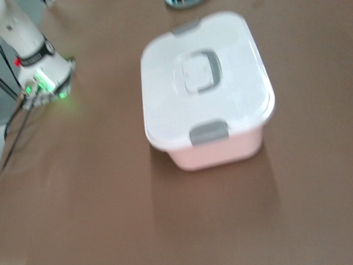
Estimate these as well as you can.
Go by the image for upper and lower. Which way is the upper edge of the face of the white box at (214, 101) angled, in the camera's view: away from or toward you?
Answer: Away from me
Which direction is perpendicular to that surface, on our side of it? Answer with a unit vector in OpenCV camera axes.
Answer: [-0.27, -0.55, -0.79]
